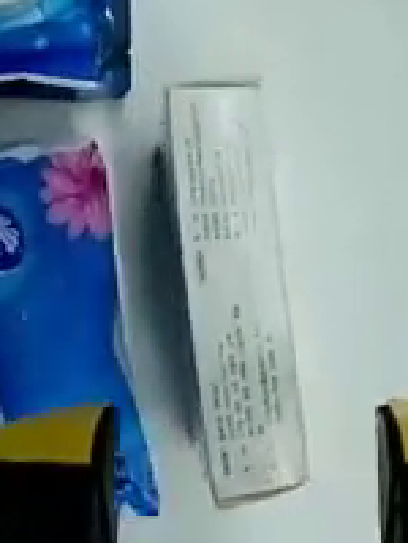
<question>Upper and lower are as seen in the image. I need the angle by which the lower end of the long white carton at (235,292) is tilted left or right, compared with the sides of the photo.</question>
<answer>7 degrees right</answer>
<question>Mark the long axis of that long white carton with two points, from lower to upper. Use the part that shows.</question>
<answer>(261,500) and (212,82)</answer>
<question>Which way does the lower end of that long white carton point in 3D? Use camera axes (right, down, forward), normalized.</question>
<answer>[0.11, 0.99, -0.01]</answer>
